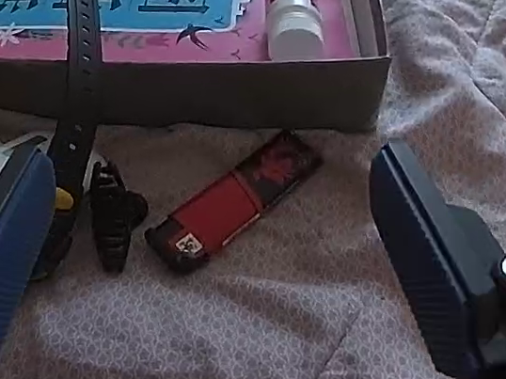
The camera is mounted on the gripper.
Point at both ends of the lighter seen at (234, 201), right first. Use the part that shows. (307, 140) and (159, 260)
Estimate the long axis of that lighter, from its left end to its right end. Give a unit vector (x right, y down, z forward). [0.69, -0.58, 0.42]
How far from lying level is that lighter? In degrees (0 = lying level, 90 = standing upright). 2 deg
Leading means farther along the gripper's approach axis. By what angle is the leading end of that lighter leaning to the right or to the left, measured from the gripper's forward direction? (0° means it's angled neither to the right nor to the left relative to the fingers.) to the right by 49 deg
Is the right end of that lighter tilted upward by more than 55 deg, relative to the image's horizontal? nope
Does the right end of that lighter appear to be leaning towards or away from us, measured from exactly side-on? away from us
